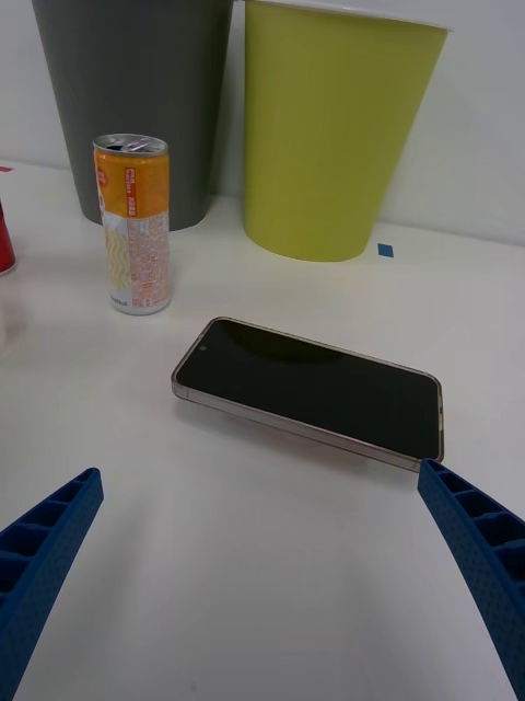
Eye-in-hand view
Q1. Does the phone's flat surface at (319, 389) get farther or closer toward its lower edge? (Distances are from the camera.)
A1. Closer

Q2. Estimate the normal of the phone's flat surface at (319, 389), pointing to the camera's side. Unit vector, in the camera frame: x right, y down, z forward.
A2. [0.12, -0.78, -0.62]

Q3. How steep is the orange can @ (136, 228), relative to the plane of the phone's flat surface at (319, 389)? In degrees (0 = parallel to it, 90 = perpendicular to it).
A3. 88 degrees

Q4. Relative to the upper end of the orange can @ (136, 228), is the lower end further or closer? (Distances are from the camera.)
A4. Further

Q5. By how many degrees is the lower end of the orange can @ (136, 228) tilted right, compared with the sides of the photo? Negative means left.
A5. 5

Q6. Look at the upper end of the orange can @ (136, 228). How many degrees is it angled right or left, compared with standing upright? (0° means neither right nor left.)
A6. 2 degrees left

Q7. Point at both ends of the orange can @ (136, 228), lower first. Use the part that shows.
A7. (144, 314) and (127, 134)

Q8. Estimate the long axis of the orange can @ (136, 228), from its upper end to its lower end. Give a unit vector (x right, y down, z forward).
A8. [-0.09, 0.78, 0.62]

